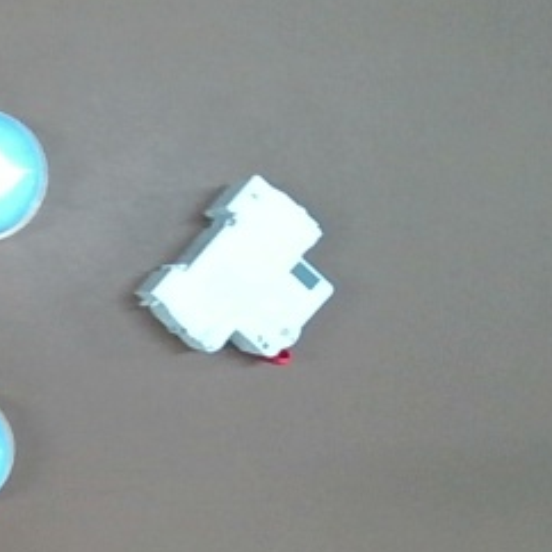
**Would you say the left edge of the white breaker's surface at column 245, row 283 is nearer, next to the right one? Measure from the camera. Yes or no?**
Yes.

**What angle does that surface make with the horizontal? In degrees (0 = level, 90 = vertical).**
1 degree.

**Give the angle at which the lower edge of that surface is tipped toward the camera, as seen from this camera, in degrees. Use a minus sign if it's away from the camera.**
-1

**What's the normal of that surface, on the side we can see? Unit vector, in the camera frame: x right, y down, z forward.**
[0.35, 0.01, -0.94]

